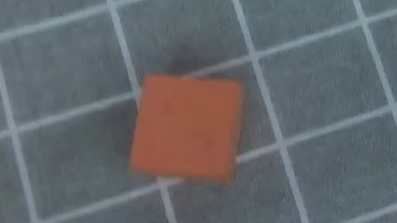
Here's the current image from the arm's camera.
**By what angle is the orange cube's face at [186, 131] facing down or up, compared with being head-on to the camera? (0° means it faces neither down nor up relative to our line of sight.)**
5° up

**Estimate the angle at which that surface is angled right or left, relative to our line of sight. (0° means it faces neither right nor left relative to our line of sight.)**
2° left

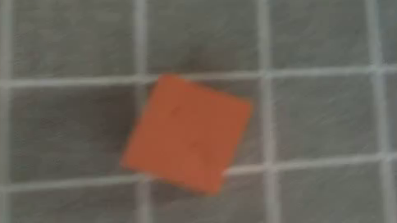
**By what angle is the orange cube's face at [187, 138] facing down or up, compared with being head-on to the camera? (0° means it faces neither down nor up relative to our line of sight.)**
1° up

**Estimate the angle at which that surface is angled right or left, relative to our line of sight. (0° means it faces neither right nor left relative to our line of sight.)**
1° right

